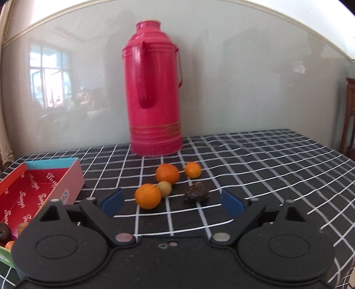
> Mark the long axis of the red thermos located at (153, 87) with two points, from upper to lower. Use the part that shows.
(148, 20) and (159, 156)
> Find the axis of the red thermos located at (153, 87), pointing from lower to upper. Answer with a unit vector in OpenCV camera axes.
(-0.05, -0.92, -0.39)
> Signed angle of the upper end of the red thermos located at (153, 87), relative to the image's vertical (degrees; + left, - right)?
5
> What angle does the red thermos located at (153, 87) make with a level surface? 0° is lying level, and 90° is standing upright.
88°.
